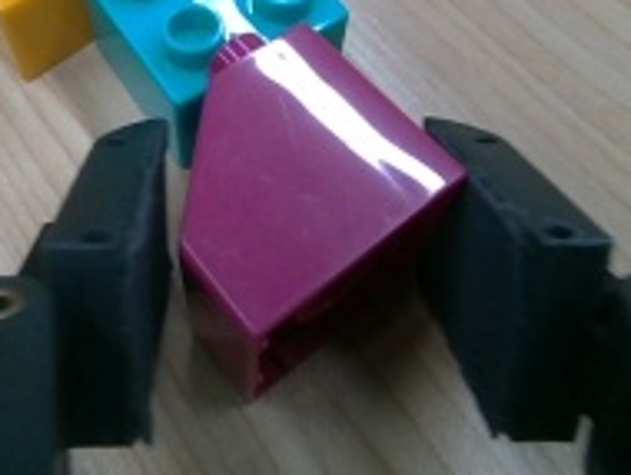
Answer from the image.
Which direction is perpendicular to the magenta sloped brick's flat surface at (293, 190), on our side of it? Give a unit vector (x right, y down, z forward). (0.08, -0.42, -0.90)
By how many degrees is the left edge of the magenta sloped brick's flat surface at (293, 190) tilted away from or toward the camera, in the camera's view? 4 degrees toward the camera
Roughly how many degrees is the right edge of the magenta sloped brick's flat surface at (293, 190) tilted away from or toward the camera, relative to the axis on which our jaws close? 1 degree toward the camera
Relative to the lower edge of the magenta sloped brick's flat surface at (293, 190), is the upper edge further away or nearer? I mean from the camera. Further away
